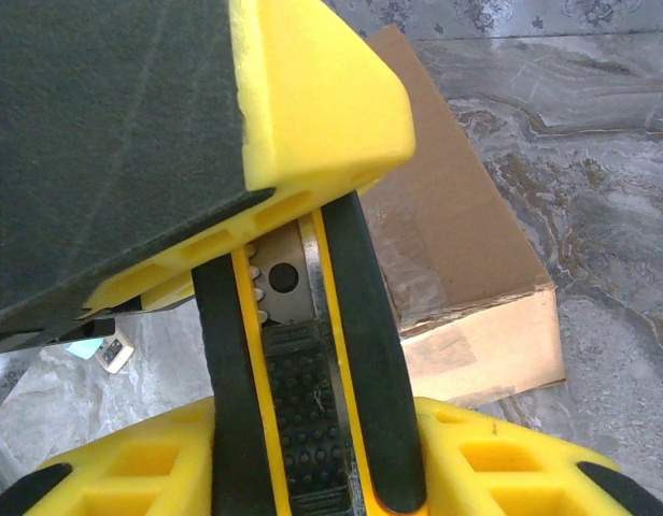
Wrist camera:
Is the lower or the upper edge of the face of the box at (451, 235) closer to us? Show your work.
Normal (right, down, forward): (-0.43, -0.47, -0.77)
Result: Lower.
